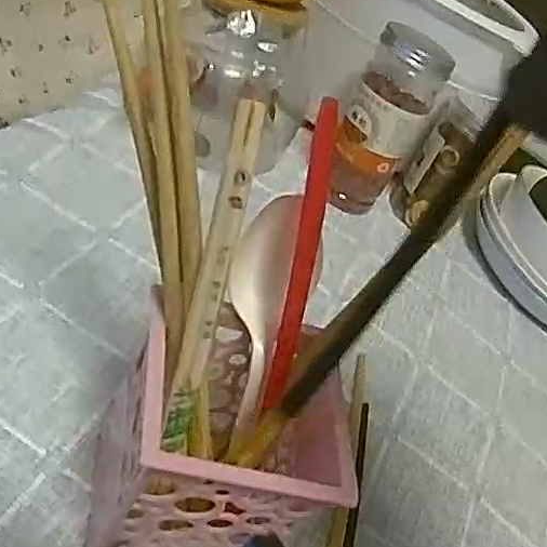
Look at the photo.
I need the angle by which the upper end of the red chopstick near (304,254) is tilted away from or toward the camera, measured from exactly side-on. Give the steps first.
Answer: Ends: upper (330,98); lower (270,410)
Axis, lower to upper (right, down, forward): (0.19, -0.95, -0.26)
Result: 14° toward
